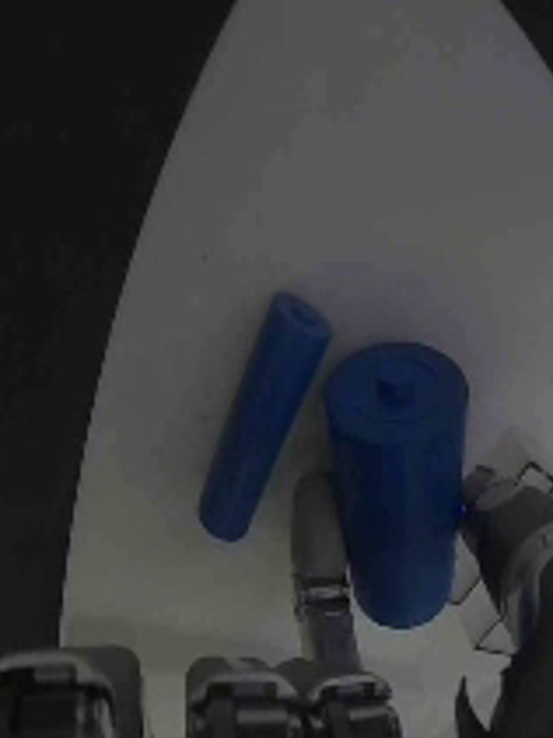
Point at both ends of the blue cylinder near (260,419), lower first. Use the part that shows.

(218,536) and (307,304)

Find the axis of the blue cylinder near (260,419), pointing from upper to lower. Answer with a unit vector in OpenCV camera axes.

(-0.41, 0.82, 0.39)

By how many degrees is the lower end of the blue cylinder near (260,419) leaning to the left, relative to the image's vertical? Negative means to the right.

21

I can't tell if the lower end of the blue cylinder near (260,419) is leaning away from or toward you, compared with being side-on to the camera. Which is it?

away

